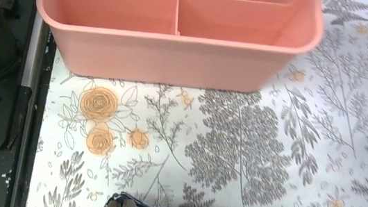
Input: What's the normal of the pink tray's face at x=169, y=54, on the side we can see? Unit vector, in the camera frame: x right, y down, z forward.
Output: (-0.04, 0.93, -0.37)
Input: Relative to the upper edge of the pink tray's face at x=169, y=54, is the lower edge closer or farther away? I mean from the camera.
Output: Farther away
